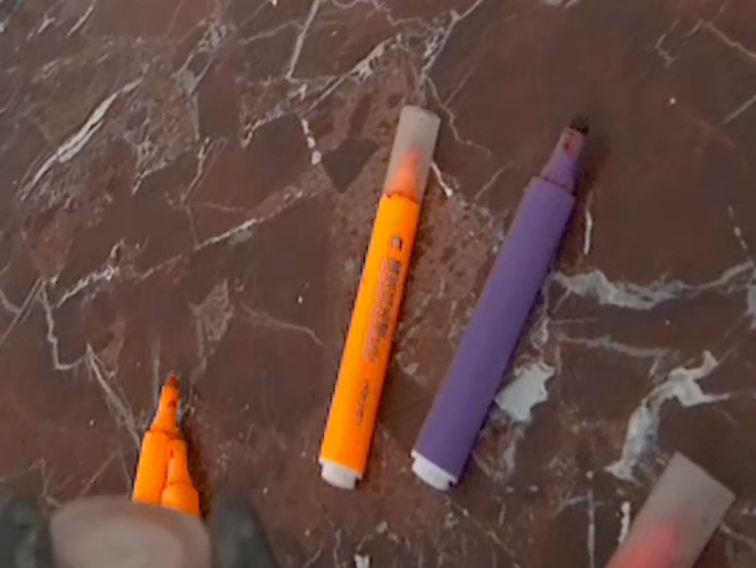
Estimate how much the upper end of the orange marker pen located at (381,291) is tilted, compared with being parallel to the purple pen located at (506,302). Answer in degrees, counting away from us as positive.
13
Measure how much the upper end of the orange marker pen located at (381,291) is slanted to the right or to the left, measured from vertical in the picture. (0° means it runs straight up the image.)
13 degrees right
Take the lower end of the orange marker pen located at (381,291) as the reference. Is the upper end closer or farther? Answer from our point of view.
farther
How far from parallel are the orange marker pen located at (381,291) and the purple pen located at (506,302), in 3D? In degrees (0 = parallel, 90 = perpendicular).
17 degrees
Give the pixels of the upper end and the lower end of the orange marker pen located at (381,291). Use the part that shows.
(422,109) and (336,485)
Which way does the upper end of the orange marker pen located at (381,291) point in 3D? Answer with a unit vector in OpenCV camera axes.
(0.26, -0.93, 0.25)
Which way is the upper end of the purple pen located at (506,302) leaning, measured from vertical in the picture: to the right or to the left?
right
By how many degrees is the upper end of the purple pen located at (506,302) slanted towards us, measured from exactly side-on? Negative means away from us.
-4
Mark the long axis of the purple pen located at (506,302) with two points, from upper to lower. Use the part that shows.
(582,126) and (428,483)
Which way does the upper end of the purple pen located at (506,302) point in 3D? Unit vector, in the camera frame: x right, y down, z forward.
(0.46, -0.89, 0.03)
